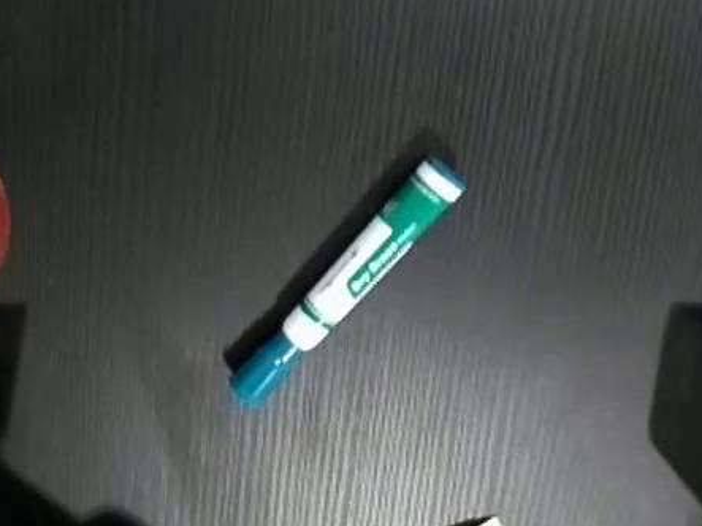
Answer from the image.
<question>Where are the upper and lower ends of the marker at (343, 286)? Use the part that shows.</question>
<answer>(448, 169) and (240, 400)</answer>
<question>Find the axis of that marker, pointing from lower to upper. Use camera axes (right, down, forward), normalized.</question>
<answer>x=0.64, y=-0.73, z=-0.23</answer>
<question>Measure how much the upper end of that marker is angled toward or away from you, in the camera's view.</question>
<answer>14° toward</answer>
